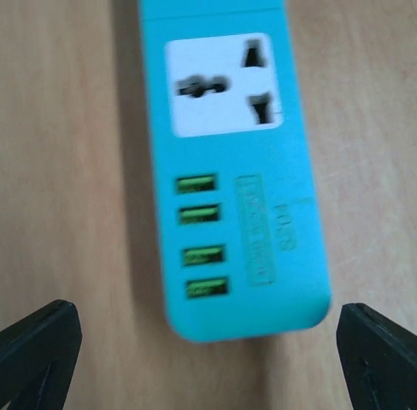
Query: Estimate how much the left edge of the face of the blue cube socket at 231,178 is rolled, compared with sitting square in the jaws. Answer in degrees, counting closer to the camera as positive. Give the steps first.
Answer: Normal (right, down, forward): x=0.01, y=-0.17, z=-0.98
Line between the fingertips: x=1.00, y=0.01, z=-0.01
Result: 1
